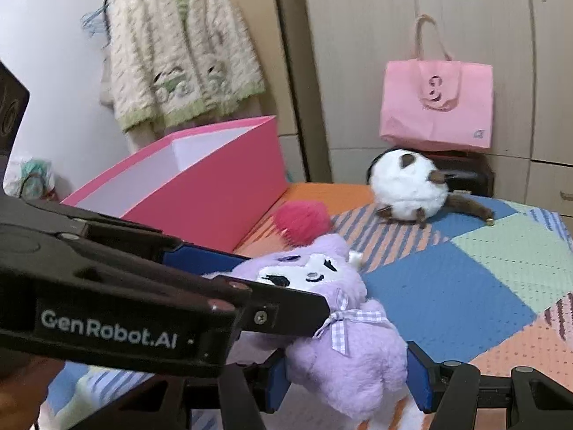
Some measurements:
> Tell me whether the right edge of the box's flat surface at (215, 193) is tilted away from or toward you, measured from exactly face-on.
Away.
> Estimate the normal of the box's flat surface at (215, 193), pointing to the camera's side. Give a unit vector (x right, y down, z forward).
[0.90, 0.03, -0.44]
